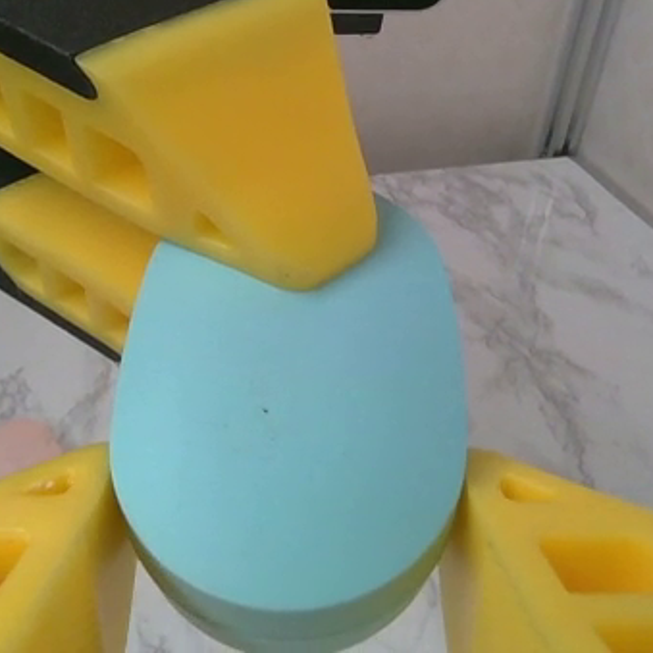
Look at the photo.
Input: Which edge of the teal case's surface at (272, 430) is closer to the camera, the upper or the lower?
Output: lower
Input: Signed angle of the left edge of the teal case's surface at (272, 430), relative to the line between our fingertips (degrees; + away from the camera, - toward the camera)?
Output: 0
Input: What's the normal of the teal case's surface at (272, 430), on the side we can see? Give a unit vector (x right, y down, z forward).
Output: [0.03, -0.54, -0.84]
